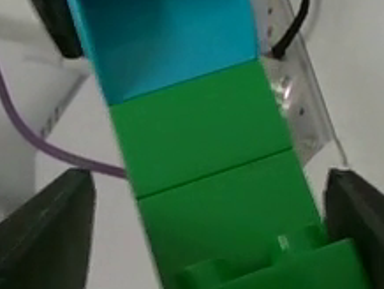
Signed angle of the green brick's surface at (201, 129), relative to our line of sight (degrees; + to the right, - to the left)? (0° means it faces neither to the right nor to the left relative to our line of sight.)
-2
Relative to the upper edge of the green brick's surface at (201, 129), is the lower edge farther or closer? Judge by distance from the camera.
closer
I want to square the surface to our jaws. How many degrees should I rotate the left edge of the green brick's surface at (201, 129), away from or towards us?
turn it towards us by 1 degree
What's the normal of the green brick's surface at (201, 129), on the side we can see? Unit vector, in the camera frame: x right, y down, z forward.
[-0.05, -0.29, -0.95]
